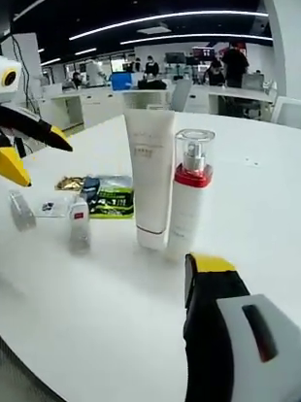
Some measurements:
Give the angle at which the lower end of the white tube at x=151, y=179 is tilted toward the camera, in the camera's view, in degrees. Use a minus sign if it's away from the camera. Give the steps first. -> Ends: lower x=151, y=250; upper x=146, y=108
Axis, upper to lower (right, down, forward): x=0.02, y=0.86, z=0.52
Result: -28
